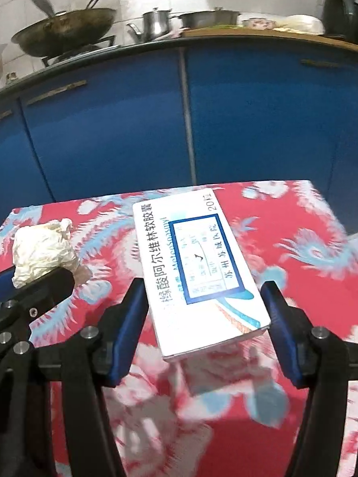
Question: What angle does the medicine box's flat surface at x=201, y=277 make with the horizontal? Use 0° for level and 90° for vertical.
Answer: 14 degrees

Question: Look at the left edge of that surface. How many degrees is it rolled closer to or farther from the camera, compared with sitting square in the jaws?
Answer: Farther by 1 degree

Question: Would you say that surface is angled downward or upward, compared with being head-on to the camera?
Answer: Up

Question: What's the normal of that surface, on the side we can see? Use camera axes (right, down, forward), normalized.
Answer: (-0.10, -0.54, -0.83)

